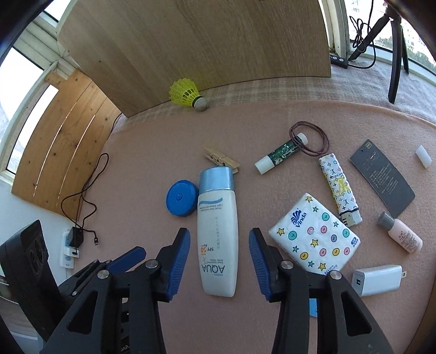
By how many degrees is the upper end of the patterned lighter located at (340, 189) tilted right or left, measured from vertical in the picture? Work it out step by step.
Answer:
Ends: upper (325, 154); lower (352, 226)
Result: 21 degrees left.
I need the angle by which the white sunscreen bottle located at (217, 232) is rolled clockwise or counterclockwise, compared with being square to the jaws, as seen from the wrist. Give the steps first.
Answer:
Ends: upper (214, 166); lower (220, 297)
Axis, lower to upper (right, down, forward): x=-0.04, y=-0.92, z=0.39
Fingers: x=0.00, y=-0.19, z=0.98
Result: 3 degrees counterclockwise.
